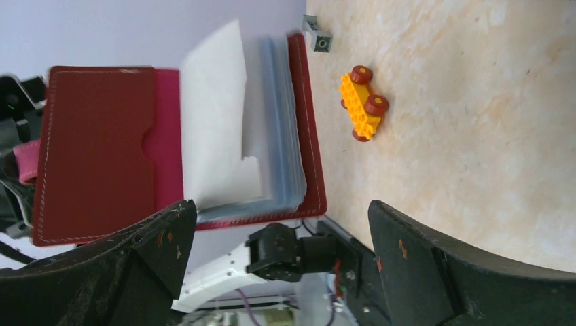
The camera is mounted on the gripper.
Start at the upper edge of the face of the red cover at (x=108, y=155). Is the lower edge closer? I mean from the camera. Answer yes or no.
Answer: Yes.
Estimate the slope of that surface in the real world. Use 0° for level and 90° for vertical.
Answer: 89°.
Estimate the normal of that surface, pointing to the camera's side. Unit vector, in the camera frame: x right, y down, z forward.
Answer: (0.22, -0.17, -0.96)
